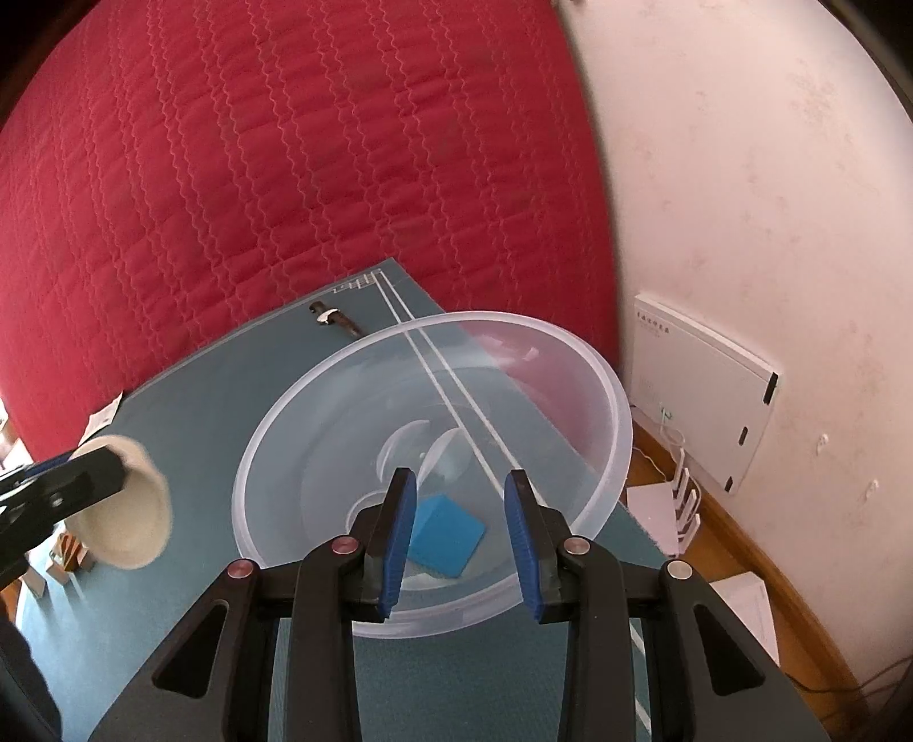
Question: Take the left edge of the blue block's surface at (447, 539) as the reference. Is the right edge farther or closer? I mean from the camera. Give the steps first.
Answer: Normal (right, down, forward): [0.23, -0.43, -0.88]
Result: Farther.

